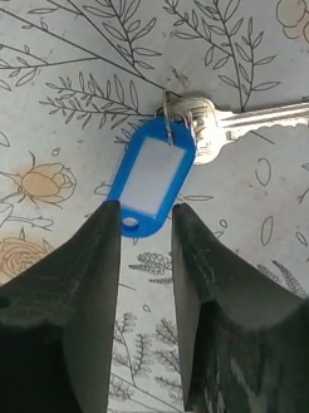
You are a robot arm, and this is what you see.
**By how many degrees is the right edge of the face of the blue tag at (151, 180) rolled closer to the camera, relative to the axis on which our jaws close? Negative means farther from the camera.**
4

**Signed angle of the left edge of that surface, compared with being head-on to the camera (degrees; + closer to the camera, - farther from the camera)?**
-5

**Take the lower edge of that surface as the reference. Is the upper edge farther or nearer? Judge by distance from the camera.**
nearer

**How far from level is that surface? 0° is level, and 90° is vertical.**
3°

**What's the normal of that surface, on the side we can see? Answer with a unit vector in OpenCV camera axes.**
x=-0.07, y=0.52, z=-0.85

